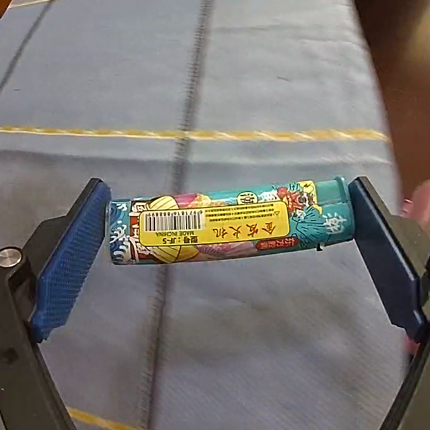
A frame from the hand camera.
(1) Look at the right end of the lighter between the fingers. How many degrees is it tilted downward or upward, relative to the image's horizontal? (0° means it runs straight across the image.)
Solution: Up by 6°
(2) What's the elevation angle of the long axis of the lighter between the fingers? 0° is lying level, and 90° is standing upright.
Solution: 6°
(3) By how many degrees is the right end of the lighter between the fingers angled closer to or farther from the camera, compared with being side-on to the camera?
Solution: 0°
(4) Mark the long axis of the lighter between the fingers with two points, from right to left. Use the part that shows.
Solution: (353, 206) and (106, 234)
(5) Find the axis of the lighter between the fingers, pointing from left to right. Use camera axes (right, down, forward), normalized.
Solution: [0.99, -0.11, -0.03]
